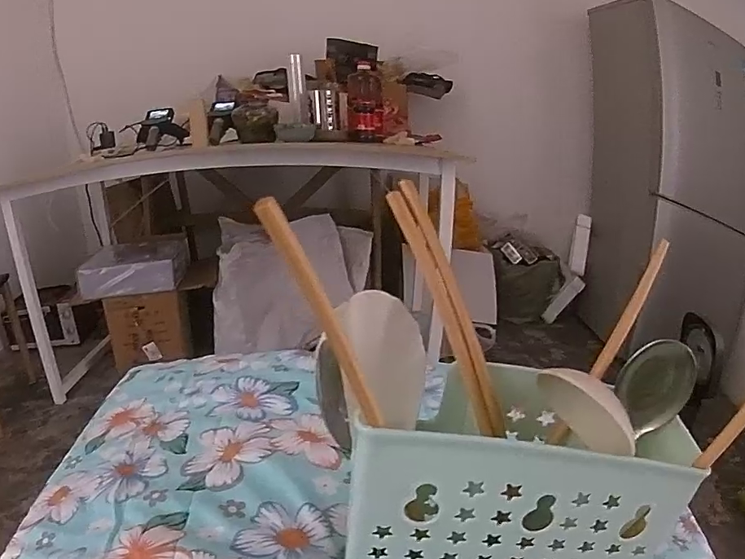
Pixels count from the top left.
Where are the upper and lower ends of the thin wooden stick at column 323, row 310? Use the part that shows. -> column 262, row 198 and column 378, row 427
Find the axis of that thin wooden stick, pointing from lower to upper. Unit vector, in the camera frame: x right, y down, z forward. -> x=-0.31, y=-0.80, z=-0.51
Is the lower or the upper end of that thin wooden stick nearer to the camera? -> Upper.
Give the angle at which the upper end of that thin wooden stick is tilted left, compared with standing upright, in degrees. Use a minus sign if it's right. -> 24
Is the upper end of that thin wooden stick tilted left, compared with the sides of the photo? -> Yes.
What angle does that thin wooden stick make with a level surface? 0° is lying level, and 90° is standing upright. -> 64 degrees.
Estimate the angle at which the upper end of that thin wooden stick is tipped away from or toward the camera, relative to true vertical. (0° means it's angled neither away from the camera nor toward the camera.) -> Toward by 13 degrees.
